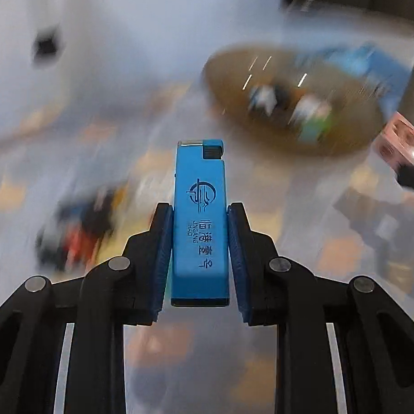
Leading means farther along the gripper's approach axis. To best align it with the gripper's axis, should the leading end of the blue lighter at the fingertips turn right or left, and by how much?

Turn it 1 degree right

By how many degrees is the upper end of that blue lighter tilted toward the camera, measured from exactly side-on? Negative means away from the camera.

-24

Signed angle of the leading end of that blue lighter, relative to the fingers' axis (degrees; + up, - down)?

35

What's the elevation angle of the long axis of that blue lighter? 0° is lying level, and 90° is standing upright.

10 degrees

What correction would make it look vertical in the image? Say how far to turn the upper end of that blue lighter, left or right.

Turn it 1 degree right

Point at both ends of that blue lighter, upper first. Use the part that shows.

x=198, y=139 and x=202, y=307

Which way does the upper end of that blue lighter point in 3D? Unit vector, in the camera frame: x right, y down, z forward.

[-0.04, -0.90, 0.43]

